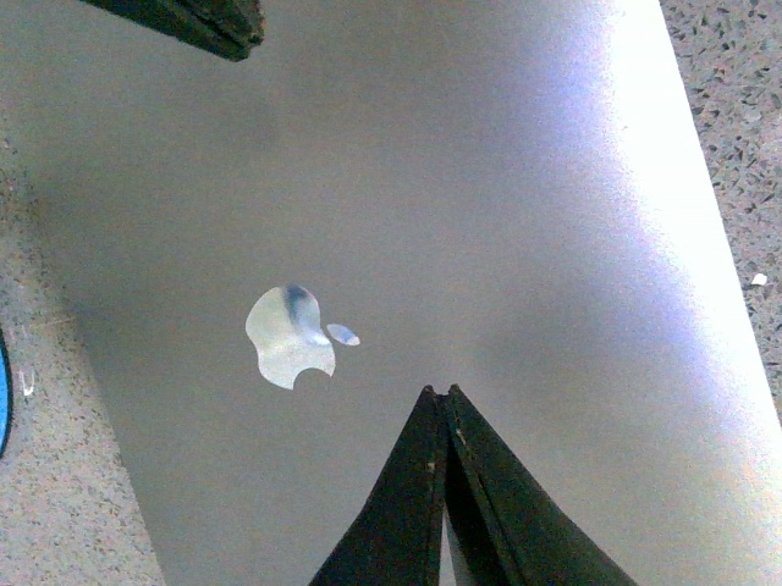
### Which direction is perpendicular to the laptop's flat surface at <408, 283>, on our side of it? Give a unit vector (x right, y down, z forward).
[-0.42, 0.16, -0.90]

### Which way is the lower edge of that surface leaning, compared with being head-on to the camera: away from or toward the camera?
Away.

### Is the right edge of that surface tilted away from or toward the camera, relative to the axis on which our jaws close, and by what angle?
25 deg toward.

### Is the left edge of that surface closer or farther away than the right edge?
Farther away.

